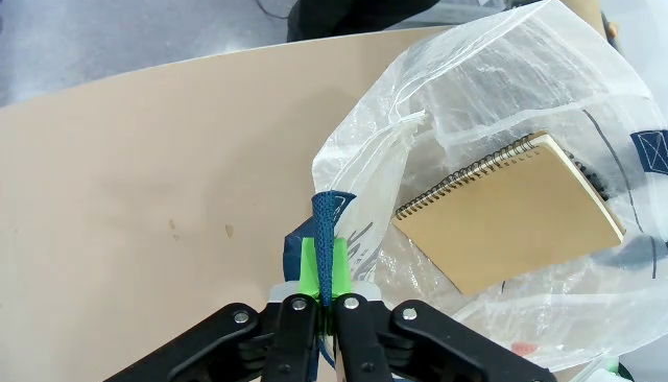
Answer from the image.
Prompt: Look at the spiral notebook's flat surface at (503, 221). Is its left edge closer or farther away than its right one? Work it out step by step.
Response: Normal (right, down, forward): [-0.55, 0.67, -0.50]
Result: Farther away.

